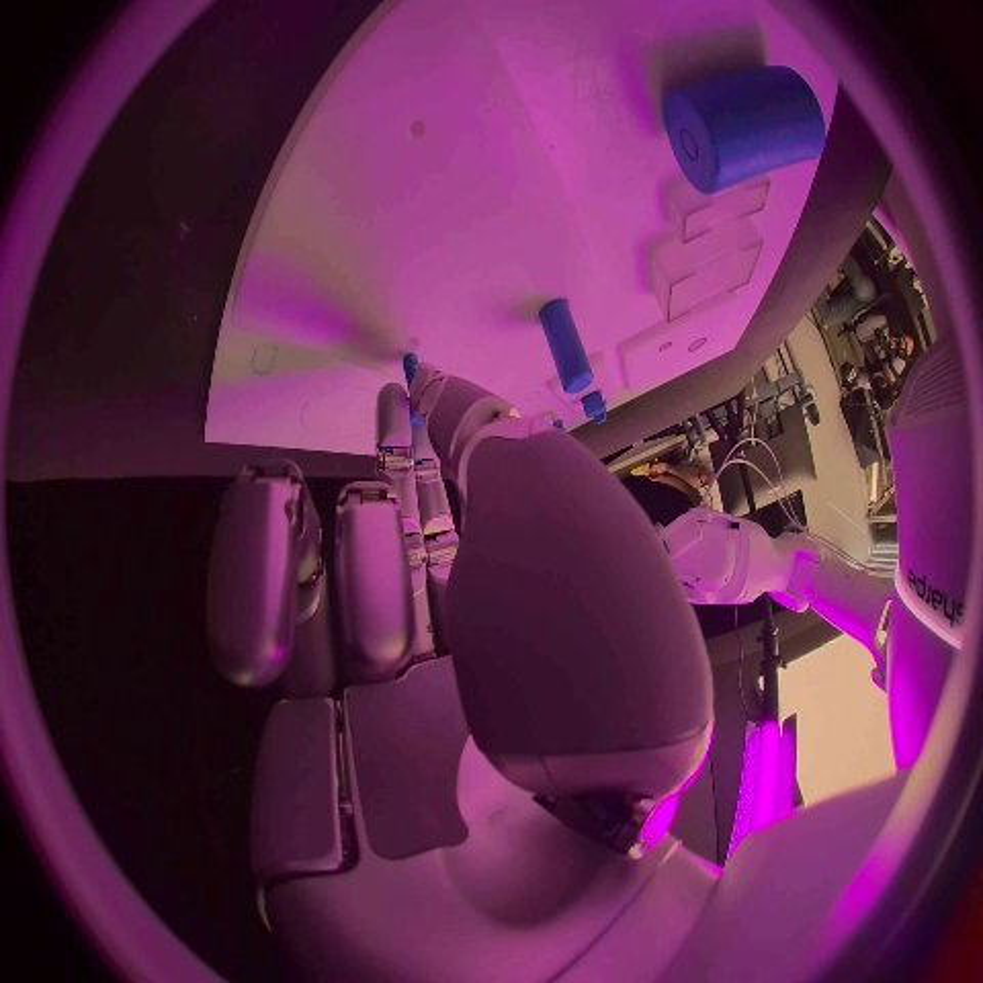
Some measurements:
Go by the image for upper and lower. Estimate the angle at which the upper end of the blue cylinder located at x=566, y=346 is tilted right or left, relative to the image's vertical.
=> left by 19°
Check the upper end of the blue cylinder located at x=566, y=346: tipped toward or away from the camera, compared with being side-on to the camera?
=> away from the camera
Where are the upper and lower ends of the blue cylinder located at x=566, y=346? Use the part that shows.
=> x=550, y=301 and x=581, y=391
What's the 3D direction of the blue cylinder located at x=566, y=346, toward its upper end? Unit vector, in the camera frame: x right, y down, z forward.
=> [-0.23, -0.95, 0.20]
